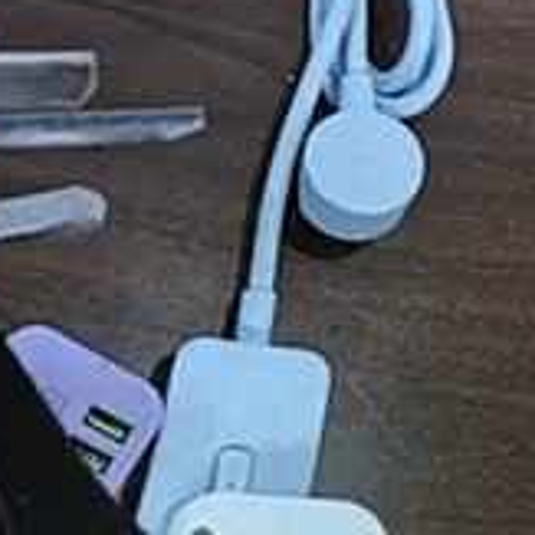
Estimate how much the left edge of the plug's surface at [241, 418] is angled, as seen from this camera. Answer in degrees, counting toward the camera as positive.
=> 11
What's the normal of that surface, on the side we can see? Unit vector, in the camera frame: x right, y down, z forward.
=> x=0.19, y=-0.25, z=-0.95
